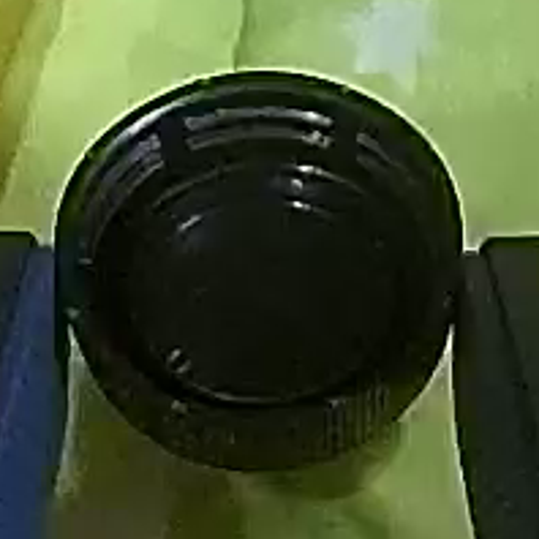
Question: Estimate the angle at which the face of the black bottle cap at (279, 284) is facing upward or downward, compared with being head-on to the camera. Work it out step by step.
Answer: Normal (right, down, forward): (-0.10, -0.14, -0.98)
Result: Up by 8°.

